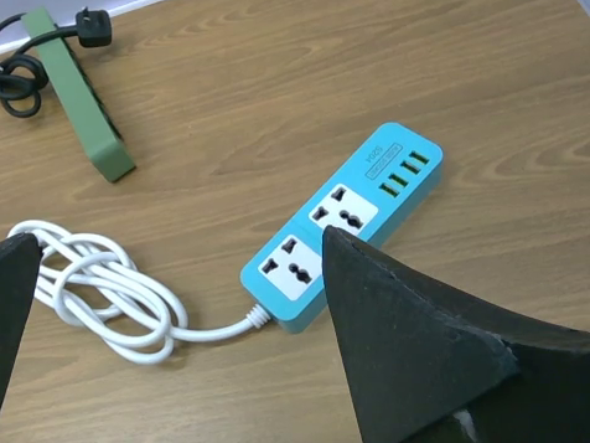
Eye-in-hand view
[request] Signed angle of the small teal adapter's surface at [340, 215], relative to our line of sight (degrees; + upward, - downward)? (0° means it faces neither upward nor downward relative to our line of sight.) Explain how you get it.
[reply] Normal (right, down, forward): (-0.15, -0.42, -0.89)
Result: 26
